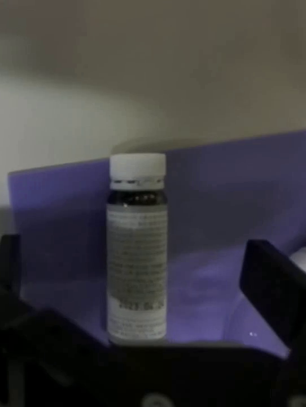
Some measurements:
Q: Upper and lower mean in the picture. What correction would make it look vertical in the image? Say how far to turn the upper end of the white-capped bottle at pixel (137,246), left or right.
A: 0°.
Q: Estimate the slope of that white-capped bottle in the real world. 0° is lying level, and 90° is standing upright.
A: 0°.
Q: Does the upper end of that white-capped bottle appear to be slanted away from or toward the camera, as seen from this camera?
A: Toward.
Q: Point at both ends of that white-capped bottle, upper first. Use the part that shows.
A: (138,153) and (137,344)
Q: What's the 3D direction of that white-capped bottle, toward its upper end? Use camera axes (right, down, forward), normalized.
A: [0.01, -1.00, -0.10]
